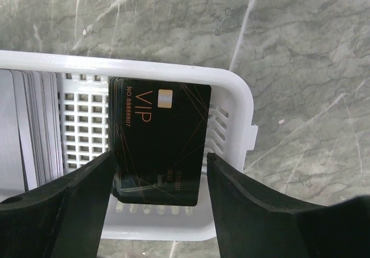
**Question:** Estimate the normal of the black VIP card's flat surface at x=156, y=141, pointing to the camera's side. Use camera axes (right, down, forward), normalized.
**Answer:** x=0.07, y=0.29, z=-0.96

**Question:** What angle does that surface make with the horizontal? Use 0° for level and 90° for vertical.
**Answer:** 1 deg.

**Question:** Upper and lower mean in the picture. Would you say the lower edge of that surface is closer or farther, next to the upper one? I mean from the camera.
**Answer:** Farther.

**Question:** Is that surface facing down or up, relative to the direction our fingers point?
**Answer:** Up.

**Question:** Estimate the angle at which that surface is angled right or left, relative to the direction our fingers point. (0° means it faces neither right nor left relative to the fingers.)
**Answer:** Right by 1 deg.

